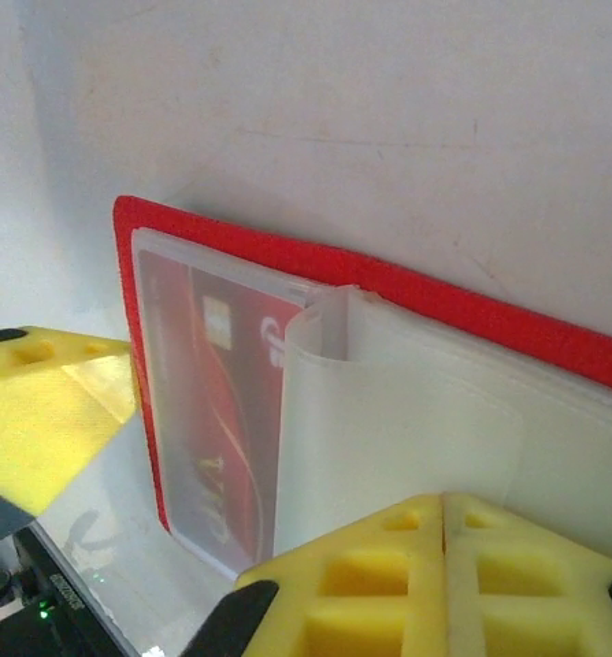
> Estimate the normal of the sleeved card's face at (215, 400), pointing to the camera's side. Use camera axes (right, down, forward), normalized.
(-0.71, 0.28, -0.64)
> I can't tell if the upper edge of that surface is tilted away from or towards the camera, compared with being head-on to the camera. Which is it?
Towards.
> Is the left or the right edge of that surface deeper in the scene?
Left.
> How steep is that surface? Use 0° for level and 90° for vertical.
6°.
